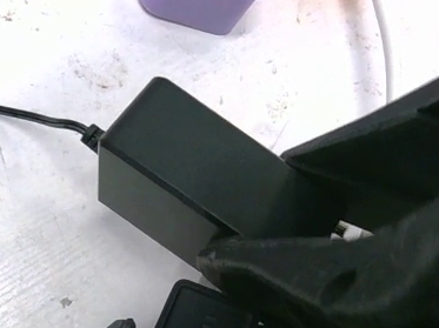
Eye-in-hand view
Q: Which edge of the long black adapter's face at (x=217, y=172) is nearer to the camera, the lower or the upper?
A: Lower.
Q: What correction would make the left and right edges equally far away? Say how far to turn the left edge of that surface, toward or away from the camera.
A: Turn it 12 degrees away from the camera.
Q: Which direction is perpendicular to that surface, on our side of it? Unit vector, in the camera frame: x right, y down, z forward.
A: (0.19, -0.46, -0.87)
